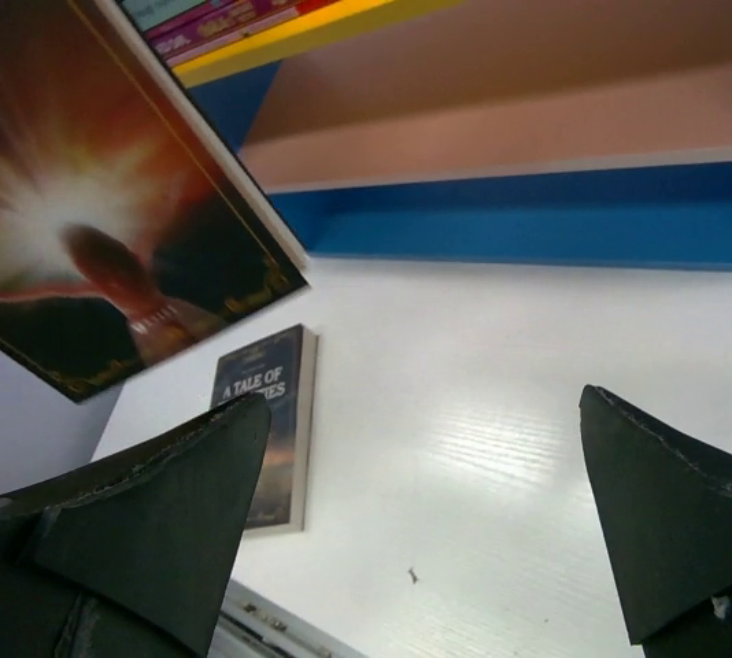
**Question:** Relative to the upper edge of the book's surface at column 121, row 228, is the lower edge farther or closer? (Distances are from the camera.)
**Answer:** farther

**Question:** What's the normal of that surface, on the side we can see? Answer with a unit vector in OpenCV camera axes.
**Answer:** [0.04, 0.60, -0.80]

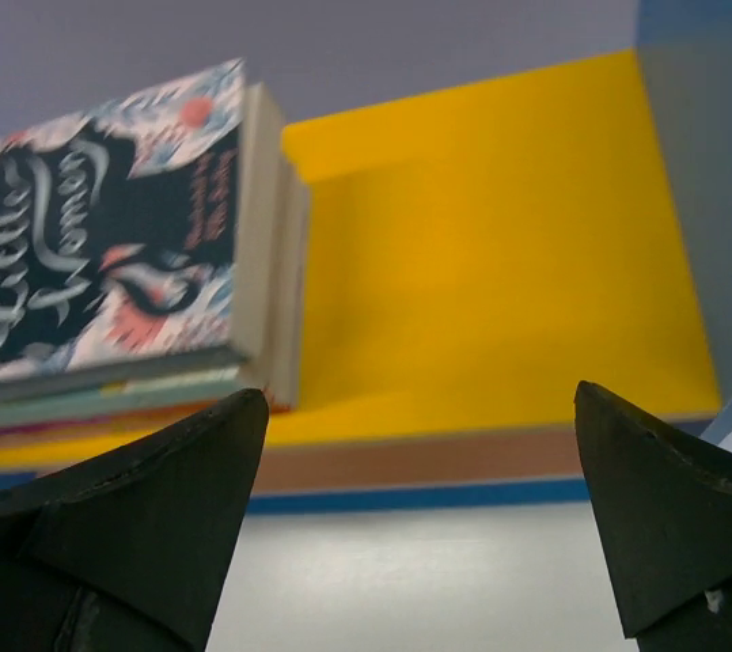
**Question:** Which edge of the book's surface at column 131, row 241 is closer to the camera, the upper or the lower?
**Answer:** the lower edge

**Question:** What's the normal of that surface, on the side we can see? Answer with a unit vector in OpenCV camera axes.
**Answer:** [-0.40, -0.33, -0.86]

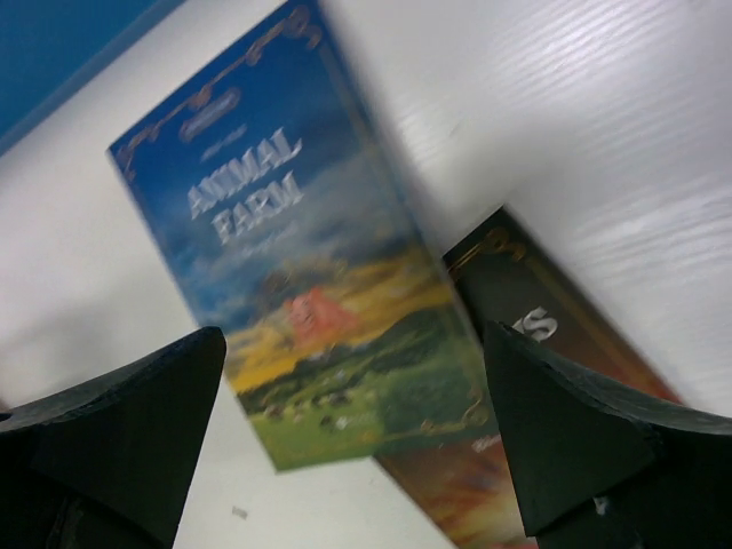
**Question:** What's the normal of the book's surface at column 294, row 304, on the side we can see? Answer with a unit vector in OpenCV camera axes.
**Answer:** [-0.35, 0.26, -0.90]

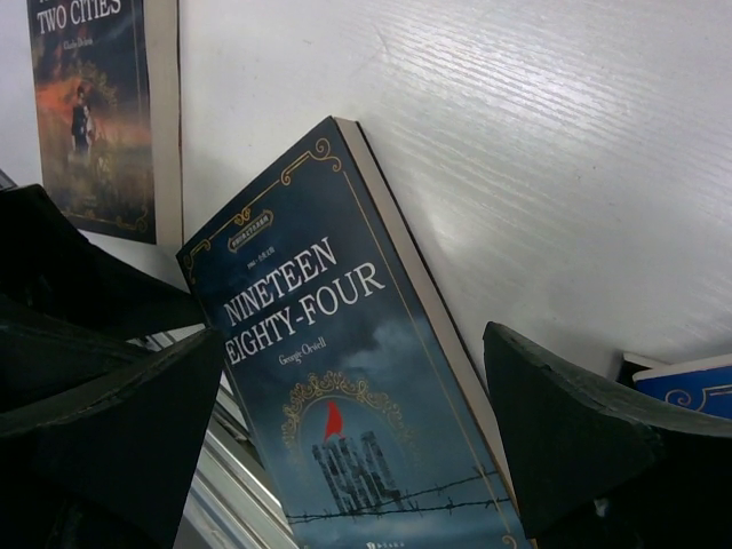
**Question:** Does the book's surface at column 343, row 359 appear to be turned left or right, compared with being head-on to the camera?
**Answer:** left

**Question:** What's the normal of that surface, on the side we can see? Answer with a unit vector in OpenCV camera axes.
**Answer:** [-0.57, 0.18, -0.80]

